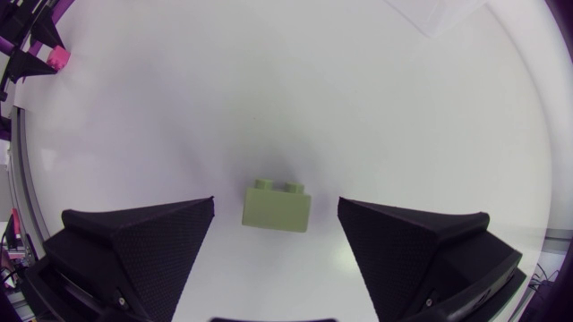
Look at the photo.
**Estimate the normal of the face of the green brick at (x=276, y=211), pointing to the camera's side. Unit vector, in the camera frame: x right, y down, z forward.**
(0.03, -0.09, -1.00)

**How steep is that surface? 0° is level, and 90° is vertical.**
1°

